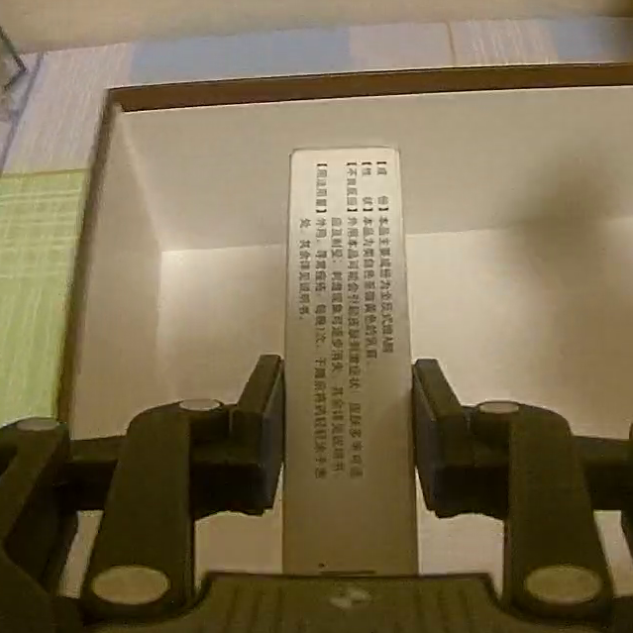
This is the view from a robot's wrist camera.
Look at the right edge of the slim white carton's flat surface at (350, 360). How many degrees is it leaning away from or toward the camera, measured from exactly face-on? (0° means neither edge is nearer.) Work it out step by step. Normal (right, down, forward): [-0.03, -0.36, -0.93]
Result: 0 deg
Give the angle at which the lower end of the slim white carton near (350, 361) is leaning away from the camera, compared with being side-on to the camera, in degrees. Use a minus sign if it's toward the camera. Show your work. Ends: lower (349, 574); upper (352, 146)
Axis, upper to lower (right, down, forward): [-0.03, 0.93, -0.35]
Result: -19
